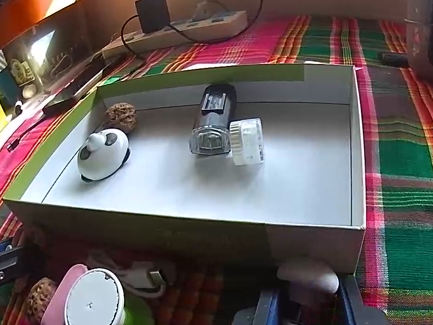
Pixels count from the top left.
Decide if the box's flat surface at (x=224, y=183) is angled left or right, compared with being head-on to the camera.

left

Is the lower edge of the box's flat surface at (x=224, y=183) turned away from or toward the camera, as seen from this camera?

toward

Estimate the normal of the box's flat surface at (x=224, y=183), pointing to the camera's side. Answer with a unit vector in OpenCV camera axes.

[-0.24, -0.73, -0.64]

